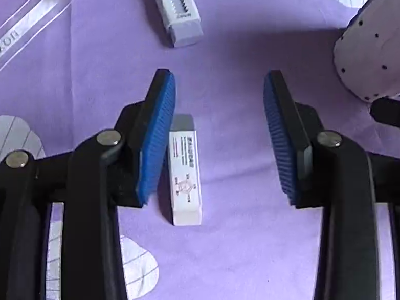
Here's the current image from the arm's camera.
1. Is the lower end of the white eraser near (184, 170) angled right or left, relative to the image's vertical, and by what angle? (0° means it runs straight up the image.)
Right by 3 degrees.
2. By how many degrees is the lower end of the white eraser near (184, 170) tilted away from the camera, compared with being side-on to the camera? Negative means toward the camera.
-3
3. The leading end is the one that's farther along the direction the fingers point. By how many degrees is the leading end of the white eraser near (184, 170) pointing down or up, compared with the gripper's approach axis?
Up by 41 degrees.
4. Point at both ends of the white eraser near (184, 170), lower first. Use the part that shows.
(188, 225) and (181, 114)
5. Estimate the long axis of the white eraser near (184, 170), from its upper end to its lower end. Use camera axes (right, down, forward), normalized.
x=0.06, y=0.99, z=-0.11
